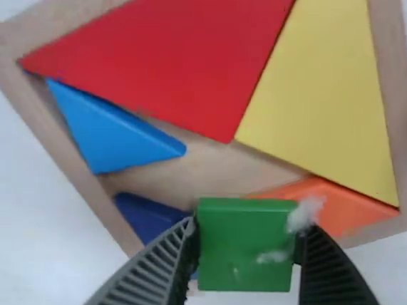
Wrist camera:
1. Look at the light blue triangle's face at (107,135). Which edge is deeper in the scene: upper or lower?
The lower edge.
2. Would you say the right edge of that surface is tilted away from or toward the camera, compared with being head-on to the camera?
Toward the camera.
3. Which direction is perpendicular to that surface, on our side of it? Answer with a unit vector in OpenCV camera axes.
x=-0.10, y=0.47, z=-0.88
